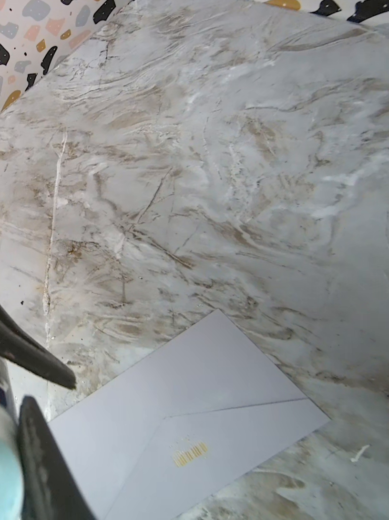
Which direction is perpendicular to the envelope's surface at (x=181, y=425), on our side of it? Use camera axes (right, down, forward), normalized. x=0.07, y=-0.42, z=-0.90
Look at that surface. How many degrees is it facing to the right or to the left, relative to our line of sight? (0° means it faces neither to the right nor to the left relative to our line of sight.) To the right by 3 degrees
